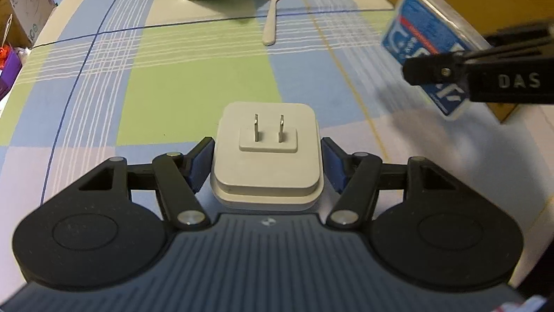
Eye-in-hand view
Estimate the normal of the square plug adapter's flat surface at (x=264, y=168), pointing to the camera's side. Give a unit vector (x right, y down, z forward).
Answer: (0.05, -0.47, -0.88)
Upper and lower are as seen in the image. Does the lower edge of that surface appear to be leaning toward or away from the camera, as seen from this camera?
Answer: Toward
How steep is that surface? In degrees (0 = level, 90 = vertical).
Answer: 2 degrees
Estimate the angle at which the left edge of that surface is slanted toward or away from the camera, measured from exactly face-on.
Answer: 0 degrees
